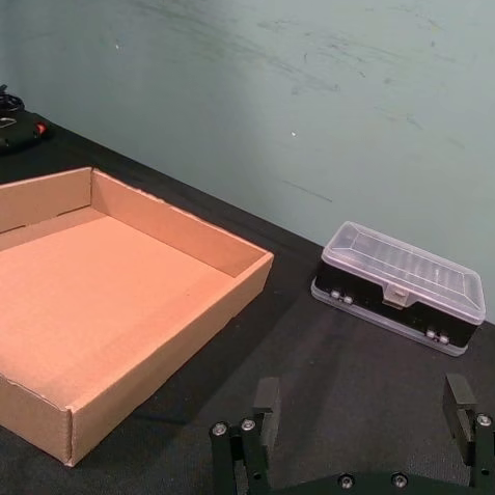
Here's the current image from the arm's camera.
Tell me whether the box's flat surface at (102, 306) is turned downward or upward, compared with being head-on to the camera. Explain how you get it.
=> Normal (right, down, forward): [0.22, -0.84, -0.50]
Result: Up
